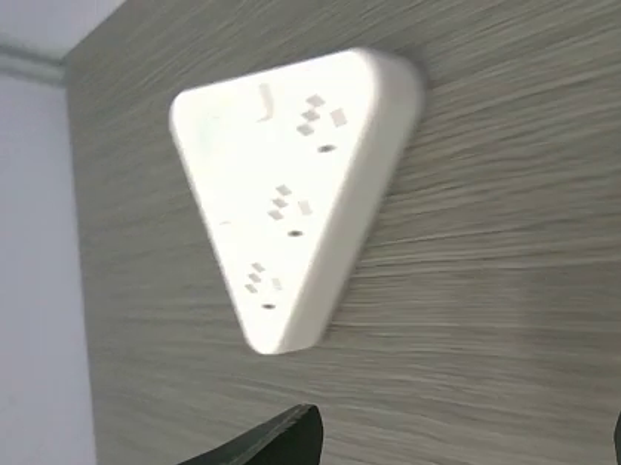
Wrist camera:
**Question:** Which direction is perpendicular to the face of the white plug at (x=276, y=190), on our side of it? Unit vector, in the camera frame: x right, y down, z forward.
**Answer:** [-0.74, 0.06, -0.67]

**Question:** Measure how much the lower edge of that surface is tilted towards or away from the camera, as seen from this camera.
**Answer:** 2 degrees away

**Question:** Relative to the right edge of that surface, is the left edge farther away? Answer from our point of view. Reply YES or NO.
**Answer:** YES

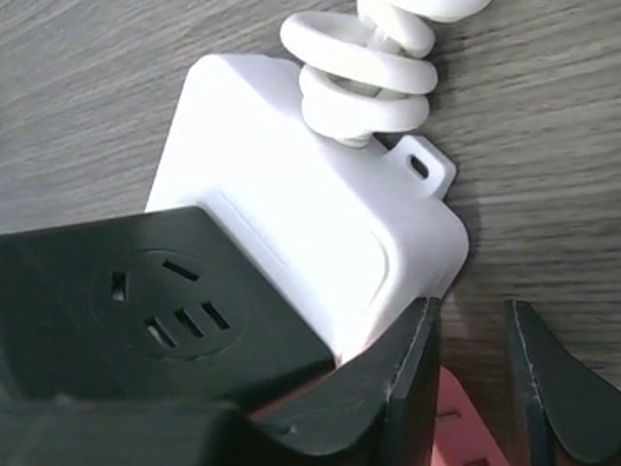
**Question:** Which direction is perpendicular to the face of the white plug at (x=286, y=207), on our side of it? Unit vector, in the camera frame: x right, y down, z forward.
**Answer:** [-0.68, 0.10, -0.72]

